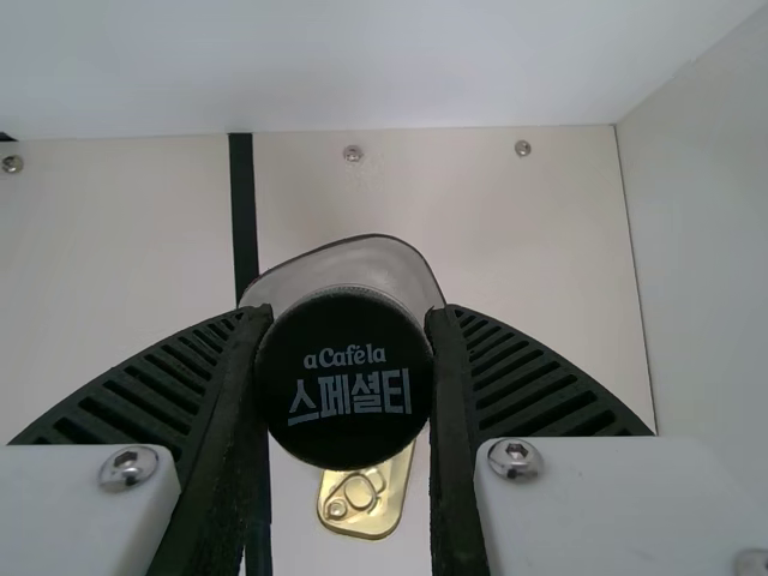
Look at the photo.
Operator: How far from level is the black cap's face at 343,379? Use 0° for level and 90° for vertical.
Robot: 13 deg
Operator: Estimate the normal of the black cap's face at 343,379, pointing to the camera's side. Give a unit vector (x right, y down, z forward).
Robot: x=0.02, y=0.07, z=-1.00
